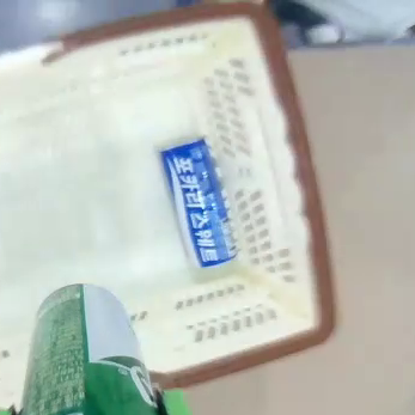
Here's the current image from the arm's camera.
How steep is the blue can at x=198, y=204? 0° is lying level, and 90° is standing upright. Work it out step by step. Ends: upper x=178, y=143; lower x=217, y=266
Axis, lower to upper (right, down, forward): [-0.29, -0.95, -0.12]
Up: [0.29, 0.07, -0.95]
Result: 2°.
